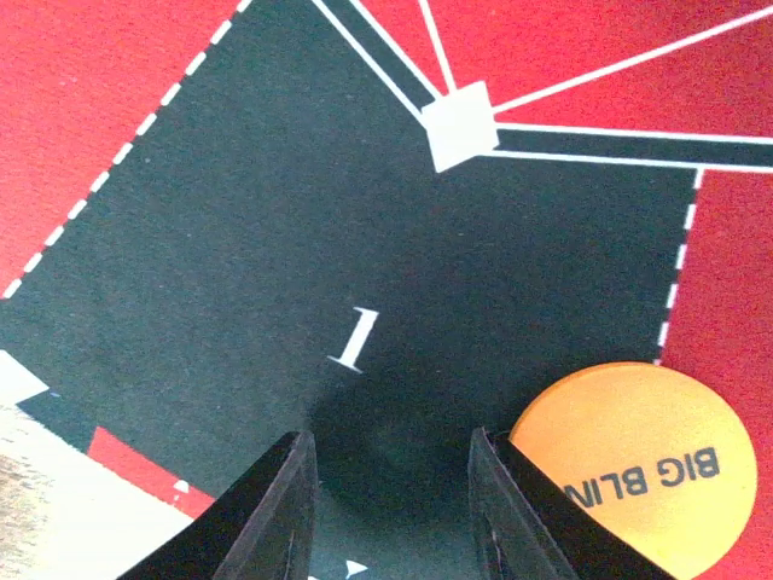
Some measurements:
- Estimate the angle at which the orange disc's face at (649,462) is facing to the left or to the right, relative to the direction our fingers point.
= Left by 4 degrees
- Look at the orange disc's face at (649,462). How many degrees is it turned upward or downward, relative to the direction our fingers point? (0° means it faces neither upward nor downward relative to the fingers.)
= Up by 23 degrees
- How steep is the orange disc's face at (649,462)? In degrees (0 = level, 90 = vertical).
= 7 degrees
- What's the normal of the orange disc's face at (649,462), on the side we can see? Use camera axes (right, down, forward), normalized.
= x=-0.07, y=0.03, z=-1.00
